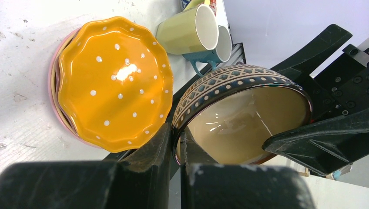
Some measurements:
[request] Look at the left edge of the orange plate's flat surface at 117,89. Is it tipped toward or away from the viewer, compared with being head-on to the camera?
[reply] toward
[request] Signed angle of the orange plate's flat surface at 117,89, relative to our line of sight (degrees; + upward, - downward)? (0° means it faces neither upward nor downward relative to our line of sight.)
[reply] 0
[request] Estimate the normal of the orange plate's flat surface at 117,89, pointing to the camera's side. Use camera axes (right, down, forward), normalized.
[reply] (0.80, 0.05, -0.60)
